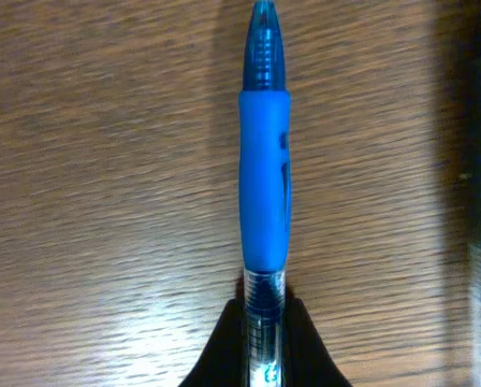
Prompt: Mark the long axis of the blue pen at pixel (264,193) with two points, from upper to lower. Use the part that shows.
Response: (265,0) and (264,386)

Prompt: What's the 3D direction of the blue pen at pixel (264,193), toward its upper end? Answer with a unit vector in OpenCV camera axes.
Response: x=-0.01, y=-0.98, z=-0.21

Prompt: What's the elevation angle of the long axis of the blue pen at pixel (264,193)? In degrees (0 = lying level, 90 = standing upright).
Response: 6 degrees

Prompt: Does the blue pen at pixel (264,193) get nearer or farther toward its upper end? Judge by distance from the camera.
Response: Nearer

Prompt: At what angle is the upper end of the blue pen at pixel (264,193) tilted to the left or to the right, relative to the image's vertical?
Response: 0 degrees

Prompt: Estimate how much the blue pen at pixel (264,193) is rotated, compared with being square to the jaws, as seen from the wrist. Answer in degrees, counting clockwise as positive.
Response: 0

